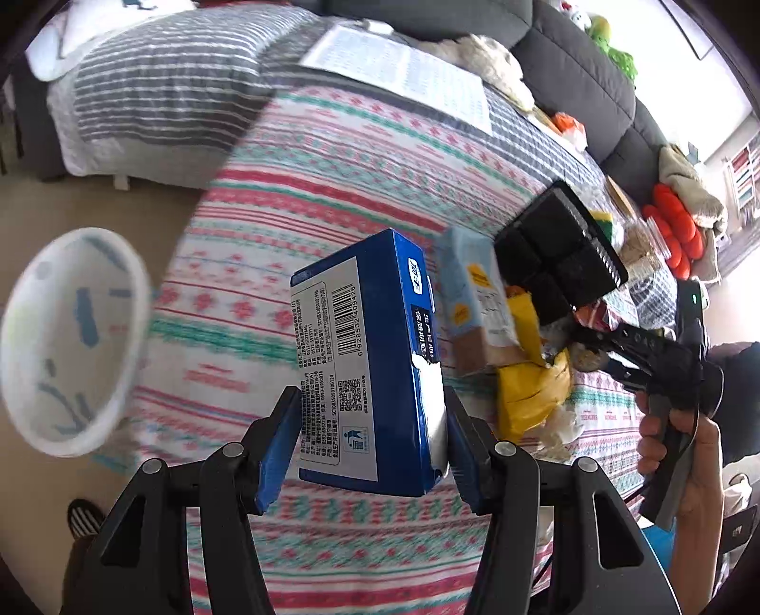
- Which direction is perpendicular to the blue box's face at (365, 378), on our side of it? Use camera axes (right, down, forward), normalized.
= [-0.54, -0.19, -0.82]
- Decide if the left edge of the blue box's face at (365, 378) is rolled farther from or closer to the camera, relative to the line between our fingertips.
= Farther from the camera.
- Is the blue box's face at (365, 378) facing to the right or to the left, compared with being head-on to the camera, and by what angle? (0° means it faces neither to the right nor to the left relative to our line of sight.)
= To the left by 35 degrees.
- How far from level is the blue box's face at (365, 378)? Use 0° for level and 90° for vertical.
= 55 degrees.
